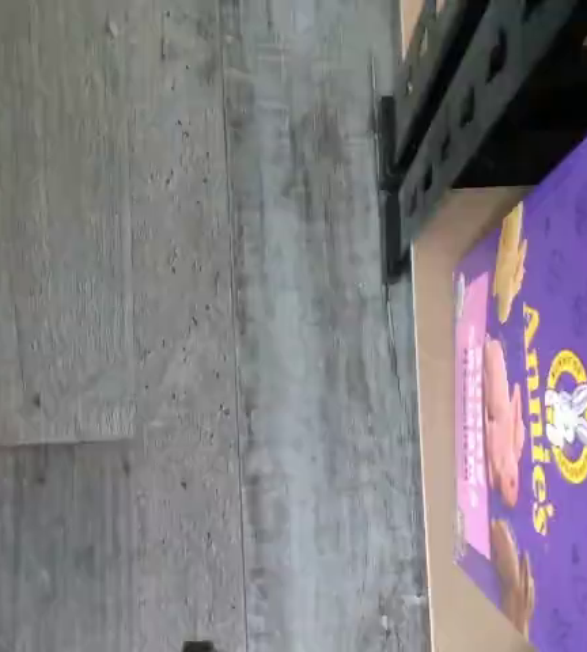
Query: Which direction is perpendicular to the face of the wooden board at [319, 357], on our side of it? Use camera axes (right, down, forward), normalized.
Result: x=0.02, y=-0.14, z=-0.99
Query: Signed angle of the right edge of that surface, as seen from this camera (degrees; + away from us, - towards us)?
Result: 3
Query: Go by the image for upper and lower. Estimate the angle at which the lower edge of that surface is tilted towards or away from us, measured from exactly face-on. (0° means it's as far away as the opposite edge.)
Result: Towards by 6°
